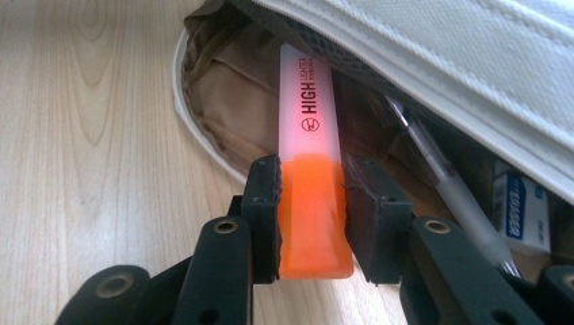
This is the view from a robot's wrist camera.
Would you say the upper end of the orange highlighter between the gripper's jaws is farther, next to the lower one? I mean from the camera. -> Yep.
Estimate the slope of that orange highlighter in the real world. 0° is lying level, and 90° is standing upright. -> 11°.
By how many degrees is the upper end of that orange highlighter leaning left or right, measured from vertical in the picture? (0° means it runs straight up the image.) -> 2° left.
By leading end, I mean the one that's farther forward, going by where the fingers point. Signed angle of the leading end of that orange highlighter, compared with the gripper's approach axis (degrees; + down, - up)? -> -38
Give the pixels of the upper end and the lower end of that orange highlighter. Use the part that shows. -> (306, 43) and (315, 278)
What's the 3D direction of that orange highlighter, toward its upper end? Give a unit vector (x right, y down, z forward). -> (0.02, -0.82, 0.57)
